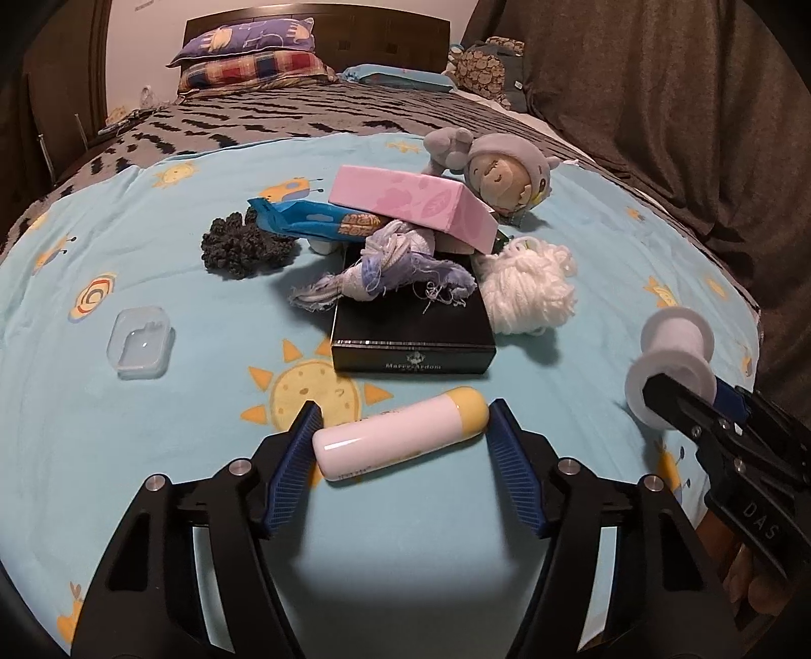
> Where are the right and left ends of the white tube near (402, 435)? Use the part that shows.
(486, 402) and (316, 463)
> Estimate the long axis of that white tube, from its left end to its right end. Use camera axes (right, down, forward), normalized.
x=0.91, y=-0.24, z=0.33
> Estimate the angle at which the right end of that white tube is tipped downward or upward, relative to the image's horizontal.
20° up
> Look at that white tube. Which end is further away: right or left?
Right
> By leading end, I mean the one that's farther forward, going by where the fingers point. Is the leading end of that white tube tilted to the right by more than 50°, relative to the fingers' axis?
Yes
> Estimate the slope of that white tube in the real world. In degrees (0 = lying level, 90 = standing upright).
3°
